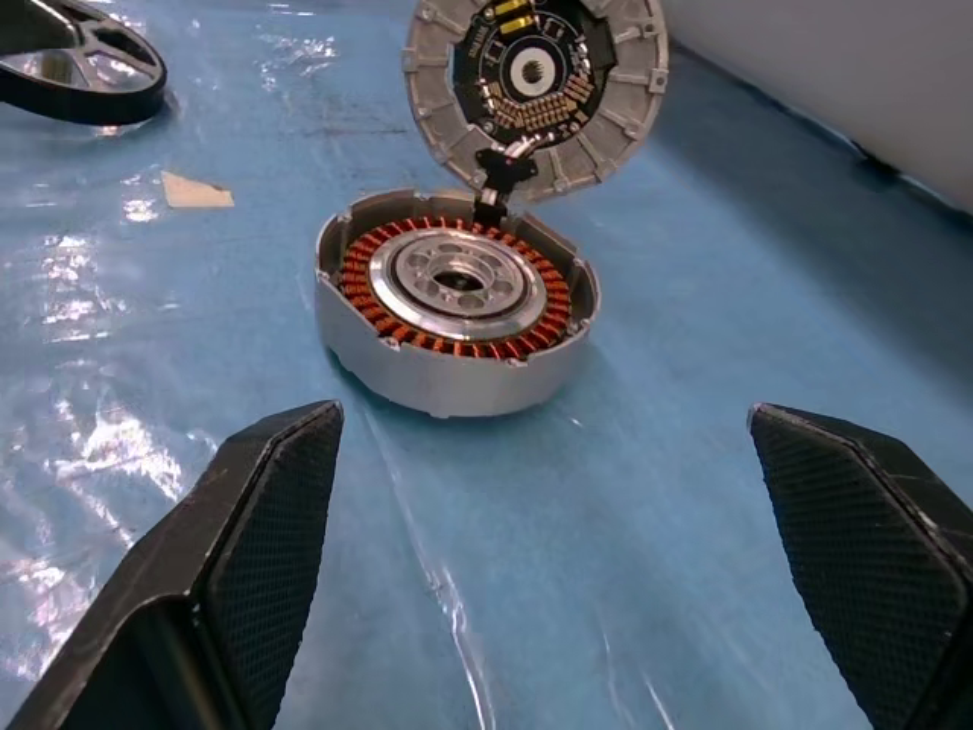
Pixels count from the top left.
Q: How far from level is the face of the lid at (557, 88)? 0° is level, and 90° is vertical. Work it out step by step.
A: Normal (right, down, forward): (-0.18, 0.42, -0.89)
Up: (0.21, -0.70, -0.68)
Result: 74 degrees.
